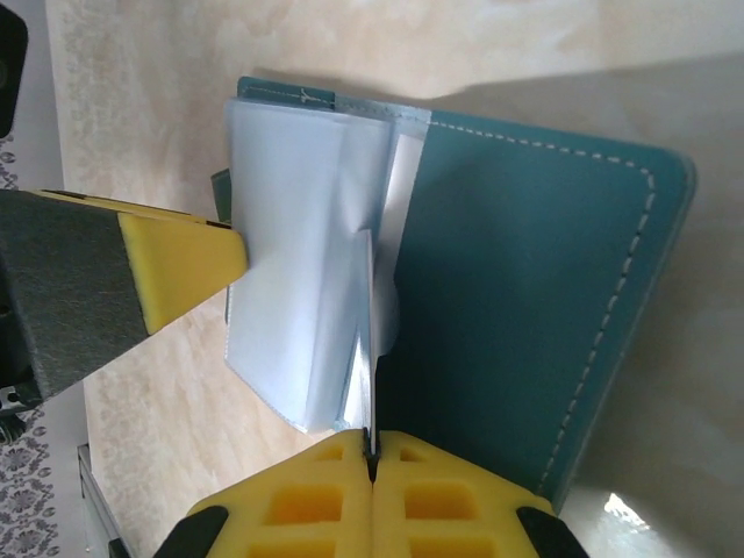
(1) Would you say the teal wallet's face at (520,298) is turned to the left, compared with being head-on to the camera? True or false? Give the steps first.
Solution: Normal (right, down, forward): (-0.77, 0.04, -0.64)
Result: True.
